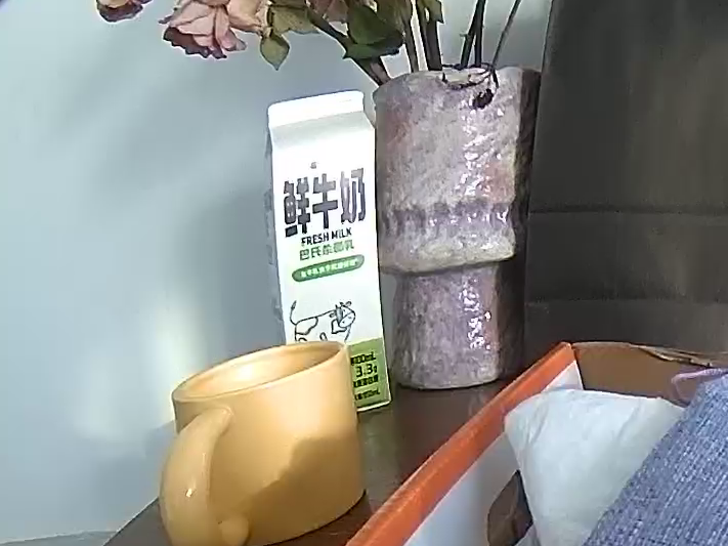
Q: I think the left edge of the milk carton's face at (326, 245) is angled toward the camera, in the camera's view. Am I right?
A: yes
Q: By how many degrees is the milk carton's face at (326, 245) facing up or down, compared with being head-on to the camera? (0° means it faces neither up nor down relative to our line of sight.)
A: 0 degrees
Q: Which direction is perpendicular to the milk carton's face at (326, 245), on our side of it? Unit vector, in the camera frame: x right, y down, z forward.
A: (0.22, 0.04, -0.97)
